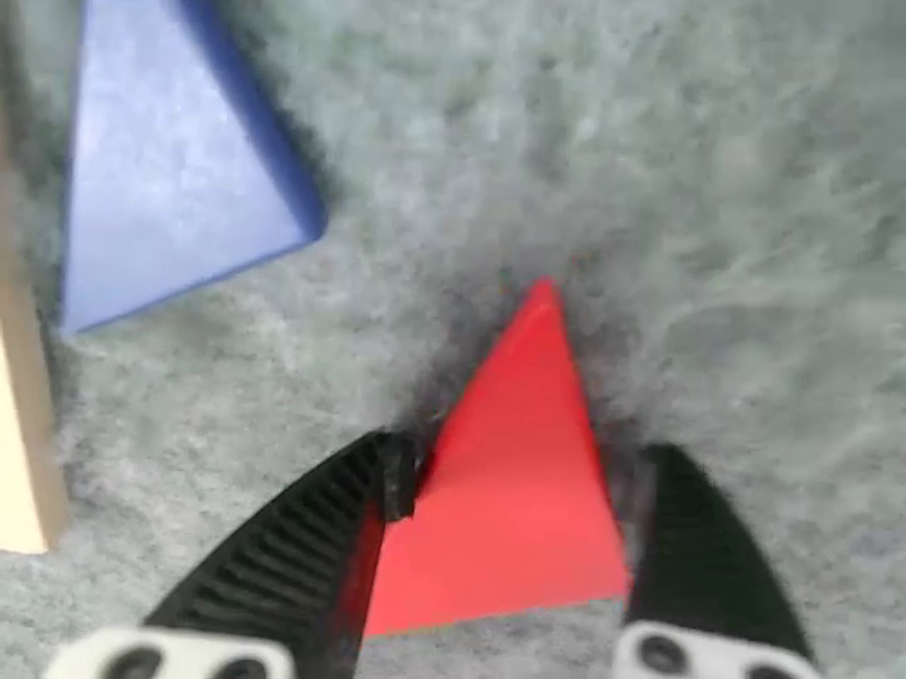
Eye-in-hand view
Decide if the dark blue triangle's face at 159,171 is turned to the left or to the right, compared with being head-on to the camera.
to the left
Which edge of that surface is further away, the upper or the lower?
the lower edge
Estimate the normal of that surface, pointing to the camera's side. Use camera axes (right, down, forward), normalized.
(-0.11, 0.52, -0.85)
